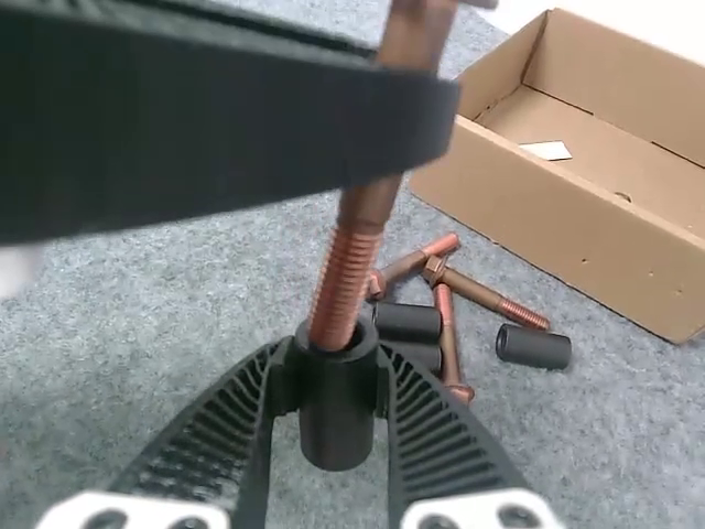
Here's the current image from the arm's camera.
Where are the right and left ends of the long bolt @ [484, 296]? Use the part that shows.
[547, 329] and [424, 265]
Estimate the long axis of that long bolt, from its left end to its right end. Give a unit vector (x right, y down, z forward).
(0.88, 0.46, -0.10)
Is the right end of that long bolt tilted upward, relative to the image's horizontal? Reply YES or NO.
NO
